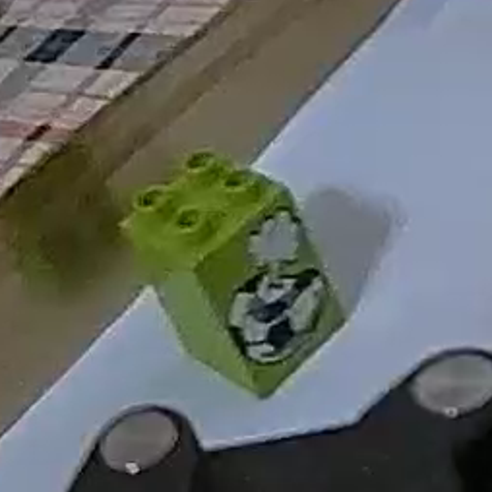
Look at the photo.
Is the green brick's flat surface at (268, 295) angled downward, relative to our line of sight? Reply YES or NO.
YES

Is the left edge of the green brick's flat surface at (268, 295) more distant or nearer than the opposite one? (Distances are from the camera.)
Nearer

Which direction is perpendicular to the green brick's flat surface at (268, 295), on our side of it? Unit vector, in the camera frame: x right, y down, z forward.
(0.55, 0.26, -0.79)

